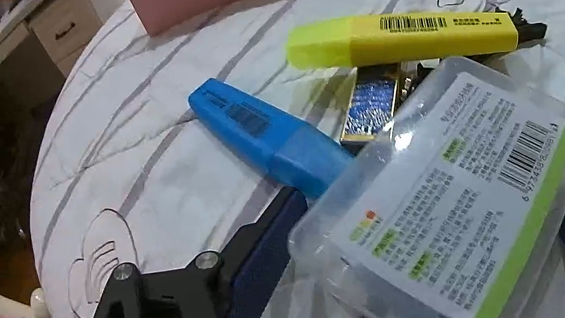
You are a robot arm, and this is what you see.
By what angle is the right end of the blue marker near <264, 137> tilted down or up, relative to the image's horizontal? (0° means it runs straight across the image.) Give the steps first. Ends: right <340, 182>; left <193, 87>
Result: 33 deg down.
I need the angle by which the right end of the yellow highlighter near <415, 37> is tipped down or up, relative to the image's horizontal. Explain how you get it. Ends: right <546, 31>; left <285, 50>
Result: 4 deg up.
